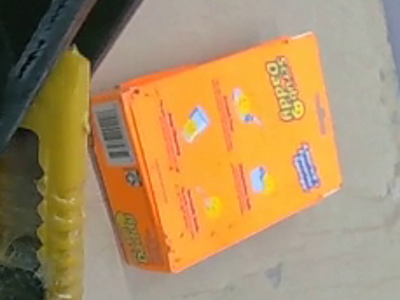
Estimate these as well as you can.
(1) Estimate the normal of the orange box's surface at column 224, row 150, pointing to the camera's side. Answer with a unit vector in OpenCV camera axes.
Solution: x=0.69, y=-0.06, z=-0.72
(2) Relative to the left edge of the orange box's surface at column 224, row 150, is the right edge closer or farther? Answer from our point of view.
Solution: Farther
